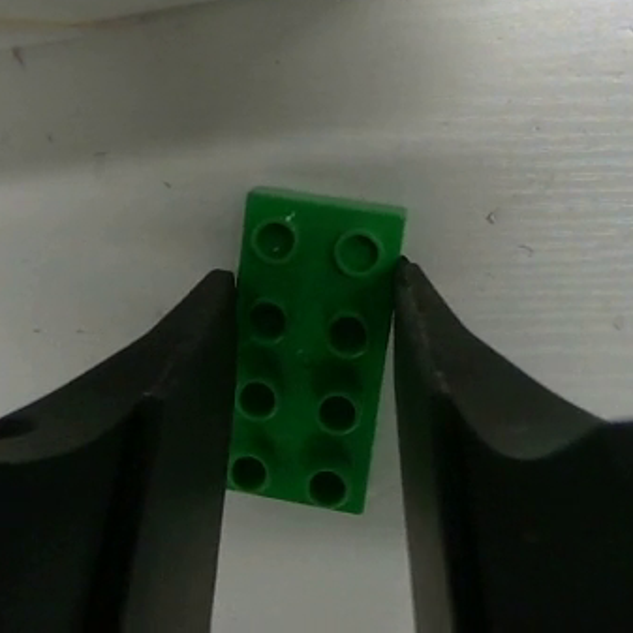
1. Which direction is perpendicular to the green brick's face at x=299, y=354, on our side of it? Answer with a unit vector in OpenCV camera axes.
[-0.09, 0.28, -0.96]
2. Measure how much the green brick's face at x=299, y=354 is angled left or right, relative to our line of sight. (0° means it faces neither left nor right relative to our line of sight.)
left by 6°
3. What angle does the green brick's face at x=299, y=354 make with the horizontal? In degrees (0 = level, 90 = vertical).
4°
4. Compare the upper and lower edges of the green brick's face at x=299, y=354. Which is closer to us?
upper
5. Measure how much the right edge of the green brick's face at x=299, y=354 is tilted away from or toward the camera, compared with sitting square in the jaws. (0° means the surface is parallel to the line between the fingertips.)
toward by 3°
